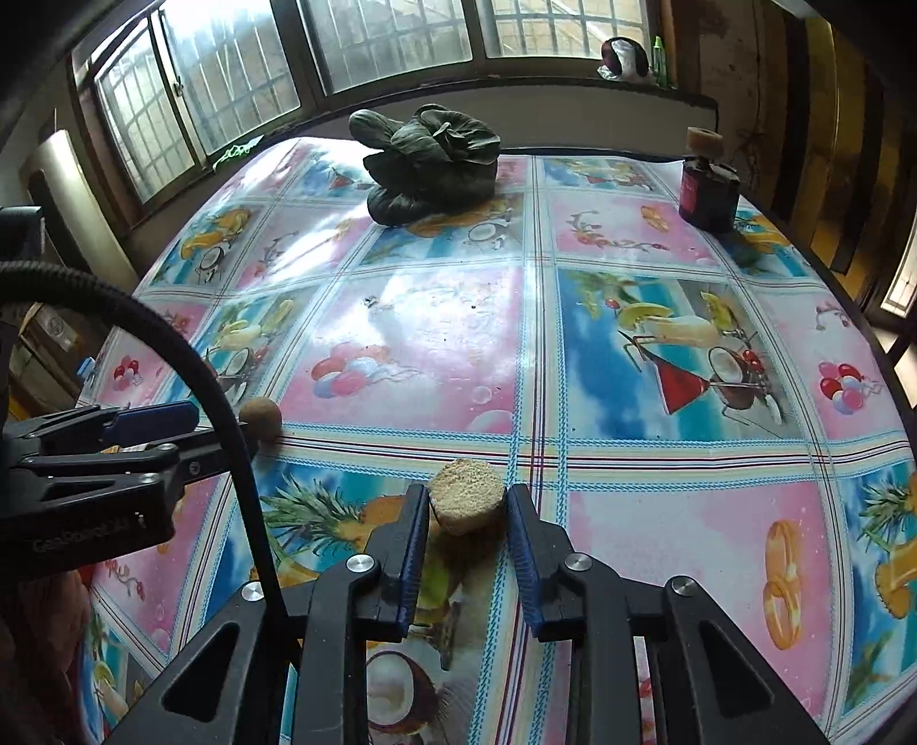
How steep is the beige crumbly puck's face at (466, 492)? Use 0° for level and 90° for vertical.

9°.

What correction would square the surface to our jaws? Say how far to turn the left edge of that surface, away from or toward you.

Turn it toward me by 4°.

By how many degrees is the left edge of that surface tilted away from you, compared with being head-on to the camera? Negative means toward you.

3

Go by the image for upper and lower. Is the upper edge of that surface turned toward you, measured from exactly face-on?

No.

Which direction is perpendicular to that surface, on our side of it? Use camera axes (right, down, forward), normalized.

x=-0.06, y=-0.74, z=-0.67

